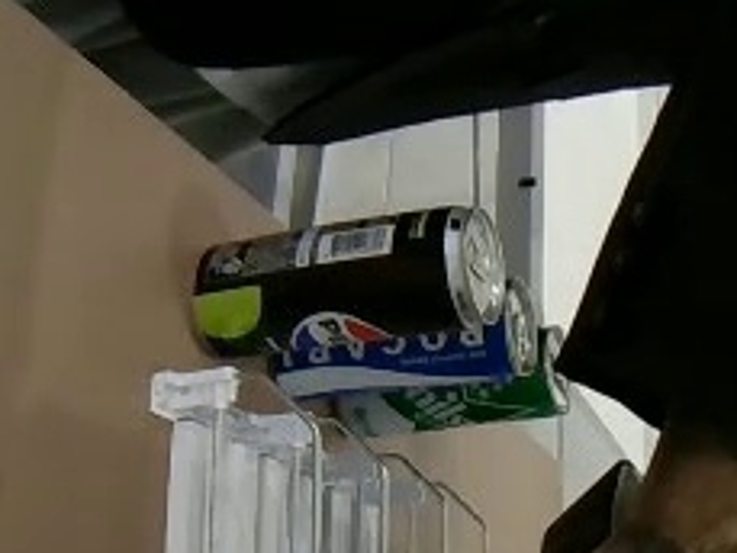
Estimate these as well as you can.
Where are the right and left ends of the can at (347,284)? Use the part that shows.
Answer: (503,257) and (193,318)
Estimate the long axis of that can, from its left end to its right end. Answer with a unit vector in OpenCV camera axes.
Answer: [0.91, -0.17, -0.37]
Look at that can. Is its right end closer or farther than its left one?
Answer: closer
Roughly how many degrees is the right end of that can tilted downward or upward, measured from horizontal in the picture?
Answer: 11° upward
